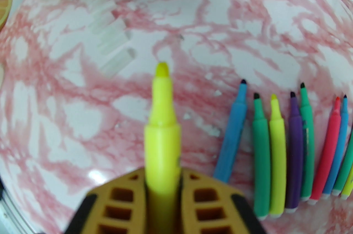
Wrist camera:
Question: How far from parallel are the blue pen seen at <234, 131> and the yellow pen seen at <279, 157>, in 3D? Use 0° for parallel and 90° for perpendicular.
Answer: 17 degrees

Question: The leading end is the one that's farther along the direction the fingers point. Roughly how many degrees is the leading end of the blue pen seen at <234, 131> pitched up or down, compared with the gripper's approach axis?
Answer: 46 degrees up

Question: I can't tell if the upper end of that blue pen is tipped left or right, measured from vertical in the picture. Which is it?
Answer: right

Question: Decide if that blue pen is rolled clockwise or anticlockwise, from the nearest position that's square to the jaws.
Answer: clockwise

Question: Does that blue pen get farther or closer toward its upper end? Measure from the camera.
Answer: farther

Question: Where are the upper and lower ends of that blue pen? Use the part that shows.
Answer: <244, 79> and <219, 181>

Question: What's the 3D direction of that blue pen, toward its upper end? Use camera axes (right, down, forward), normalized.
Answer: x=0.29, y=-0.95, z=0.14

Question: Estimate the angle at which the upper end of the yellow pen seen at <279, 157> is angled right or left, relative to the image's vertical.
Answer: 1 degree left

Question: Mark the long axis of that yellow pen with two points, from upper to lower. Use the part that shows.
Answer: <273, 94> and <275, 217>

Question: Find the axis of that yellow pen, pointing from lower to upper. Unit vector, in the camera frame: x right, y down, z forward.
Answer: x=0.00, y=-0.98, z=0.22

